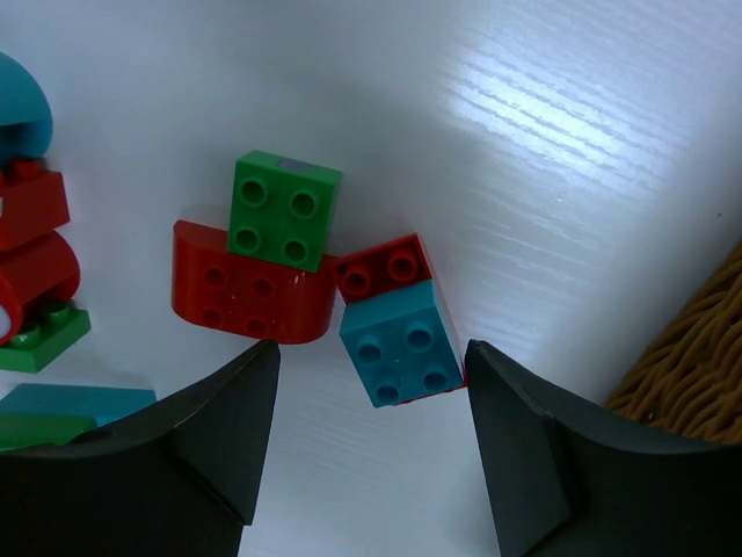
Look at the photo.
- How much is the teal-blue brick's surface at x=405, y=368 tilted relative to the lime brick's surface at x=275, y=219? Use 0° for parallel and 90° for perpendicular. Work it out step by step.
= Normal (right, down, forward): x=-0.10, y=0.35, z=-0.93
Other normal: x=-0.04, y=0.39, z=-0.92
Result: 4 deg
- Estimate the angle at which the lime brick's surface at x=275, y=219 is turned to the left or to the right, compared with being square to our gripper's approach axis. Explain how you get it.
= Normal (right, down, forward): x=-0.04, y=0.39, z=-0.92
Fingers: x=0.00, y=-0.75, z=0.67
Result: 2 deg left
